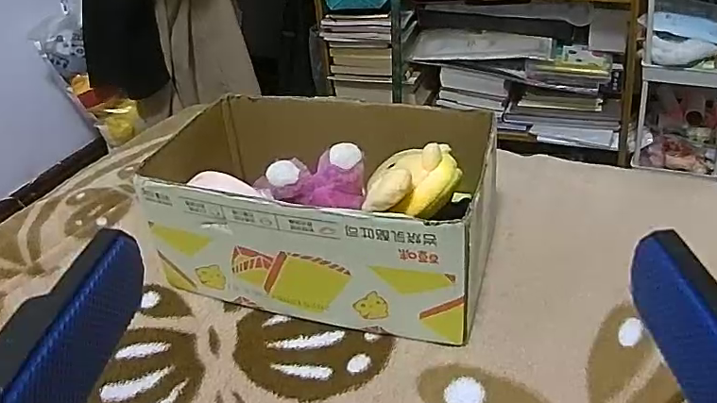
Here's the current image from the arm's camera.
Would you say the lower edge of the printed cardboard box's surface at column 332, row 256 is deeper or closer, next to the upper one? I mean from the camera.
deeper

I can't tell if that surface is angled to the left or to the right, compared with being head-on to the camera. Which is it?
to the left

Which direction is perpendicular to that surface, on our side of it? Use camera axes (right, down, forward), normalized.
[-0.30, 0.60, -0.74]

